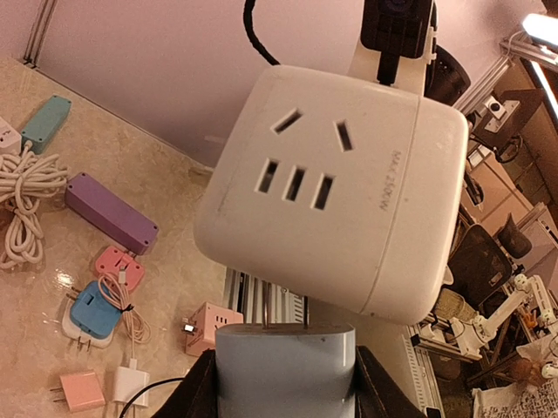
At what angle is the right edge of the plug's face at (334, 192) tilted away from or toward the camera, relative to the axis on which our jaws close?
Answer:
9 degrees toward the camera
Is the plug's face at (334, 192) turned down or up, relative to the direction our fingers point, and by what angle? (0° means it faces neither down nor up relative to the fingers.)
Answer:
41 degrees up
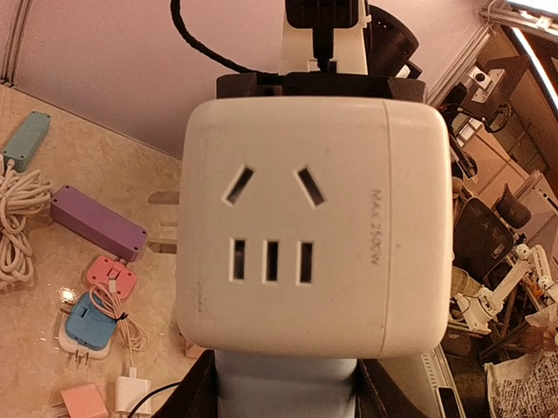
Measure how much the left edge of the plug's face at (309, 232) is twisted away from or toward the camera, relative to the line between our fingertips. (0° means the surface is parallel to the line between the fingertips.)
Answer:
4 degrees away from the camera
